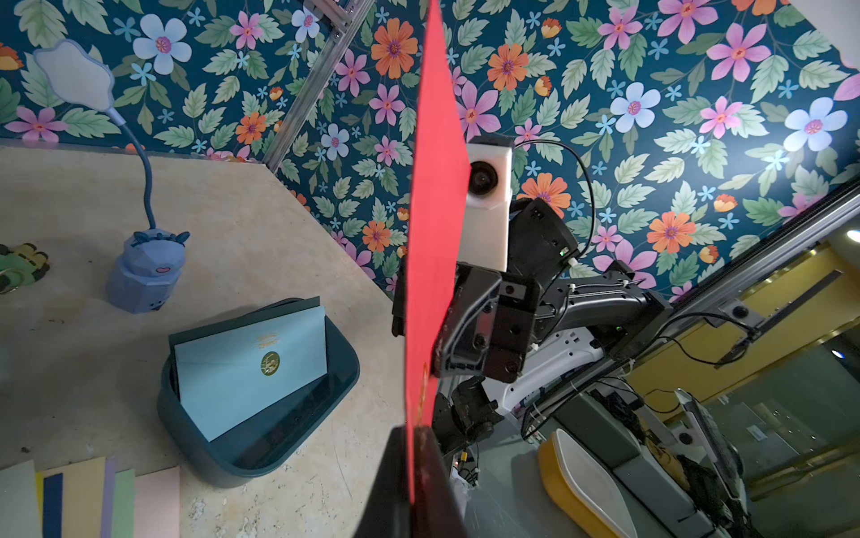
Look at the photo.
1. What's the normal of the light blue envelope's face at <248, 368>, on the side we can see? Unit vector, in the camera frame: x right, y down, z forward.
(0.93, 0.08, -0.35)
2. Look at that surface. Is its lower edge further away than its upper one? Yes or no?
yes
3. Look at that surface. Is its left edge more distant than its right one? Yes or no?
no
